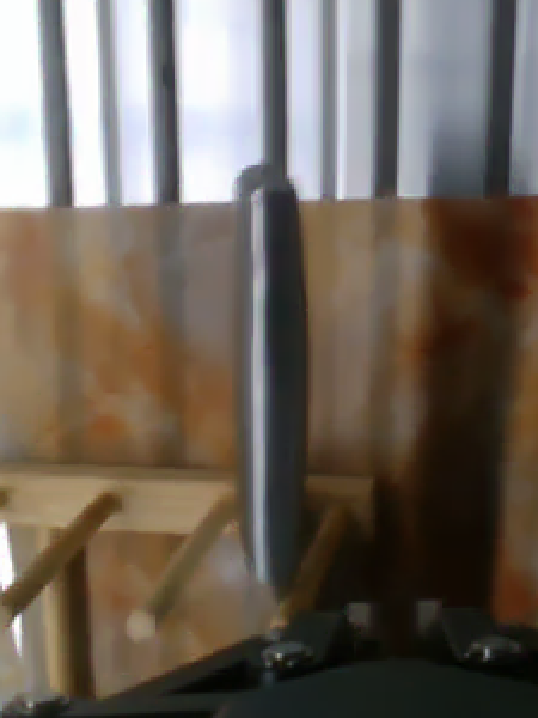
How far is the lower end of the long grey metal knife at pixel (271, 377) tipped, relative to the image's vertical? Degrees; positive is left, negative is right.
-1
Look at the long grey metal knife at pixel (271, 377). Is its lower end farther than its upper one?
yep
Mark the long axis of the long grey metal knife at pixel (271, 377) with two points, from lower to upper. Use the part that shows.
(274, 592) and (268, 166)
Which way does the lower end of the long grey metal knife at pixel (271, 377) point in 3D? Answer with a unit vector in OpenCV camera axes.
[0.01, 0.97, 0.23]
